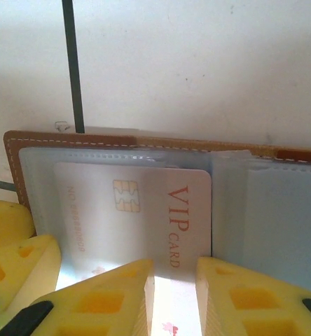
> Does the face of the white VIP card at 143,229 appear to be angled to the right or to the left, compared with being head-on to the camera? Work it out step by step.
Normal (right, down, forward): [-0.36, 0.32, -0.88]
Result: To the left.
